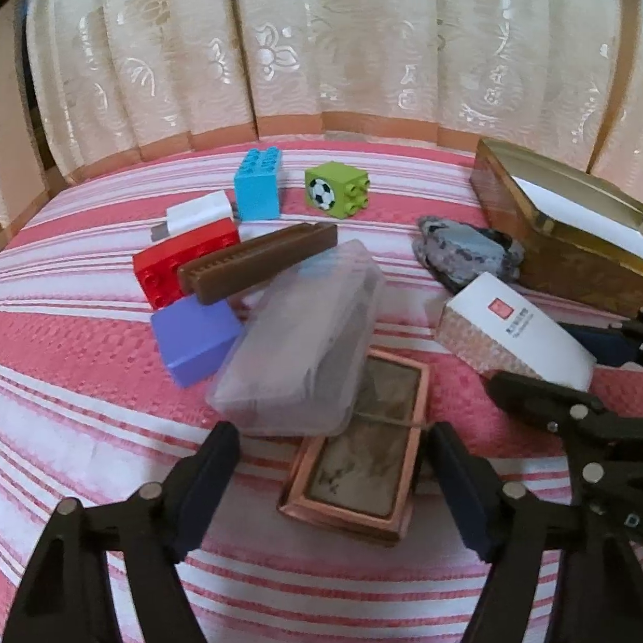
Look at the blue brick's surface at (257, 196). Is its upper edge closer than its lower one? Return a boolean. true
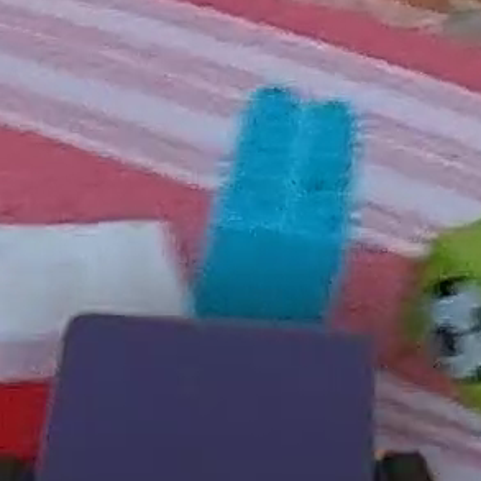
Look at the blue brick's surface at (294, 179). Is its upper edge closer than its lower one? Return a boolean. false
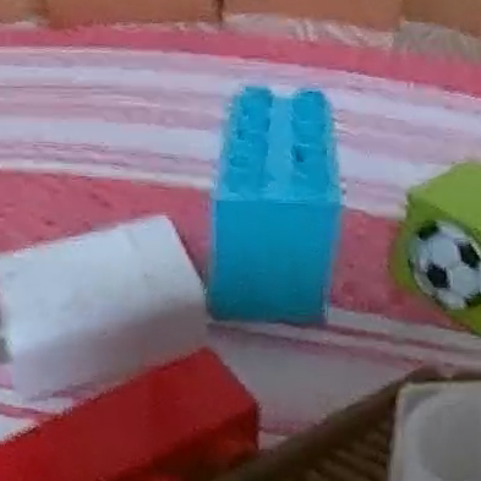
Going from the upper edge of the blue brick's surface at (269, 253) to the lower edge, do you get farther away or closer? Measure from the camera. farther away
